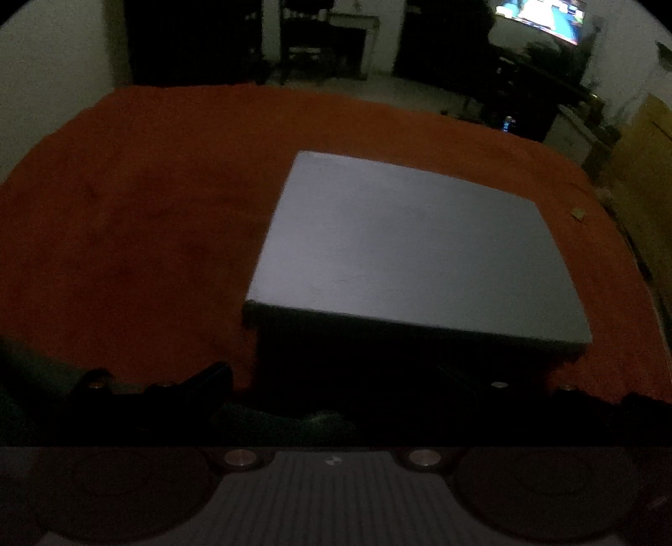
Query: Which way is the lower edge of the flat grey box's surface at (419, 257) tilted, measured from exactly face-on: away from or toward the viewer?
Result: toward
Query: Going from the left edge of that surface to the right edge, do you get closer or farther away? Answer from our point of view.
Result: farther away
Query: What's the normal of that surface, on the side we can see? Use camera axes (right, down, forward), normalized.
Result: x=0.11, y=-0.62, z=-0.77
